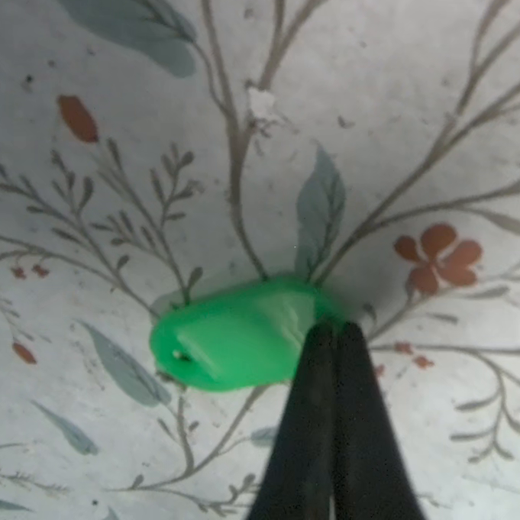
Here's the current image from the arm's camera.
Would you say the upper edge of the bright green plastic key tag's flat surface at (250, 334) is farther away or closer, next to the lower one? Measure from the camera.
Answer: Closer
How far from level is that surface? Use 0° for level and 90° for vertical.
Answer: 3°
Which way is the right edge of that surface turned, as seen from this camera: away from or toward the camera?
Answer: Toward the camera
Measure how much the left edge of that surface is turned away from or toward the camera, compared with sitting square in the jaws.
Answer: Away from the camera by 12°
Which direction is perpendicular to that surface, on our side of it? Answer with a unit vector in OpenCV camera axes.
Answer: [-0.29, 0.70, -0.65]
